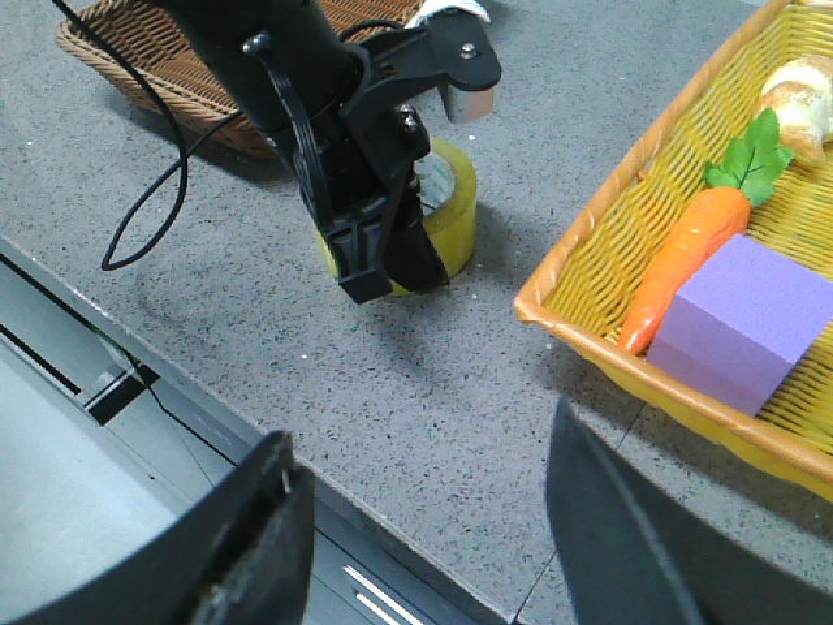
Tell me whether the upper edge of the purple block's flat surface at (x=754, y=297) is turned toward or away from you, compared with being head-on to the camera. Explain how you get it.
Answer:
Normal (right, down, forward): (-0.02, -0.62, -0.79)
Result: away
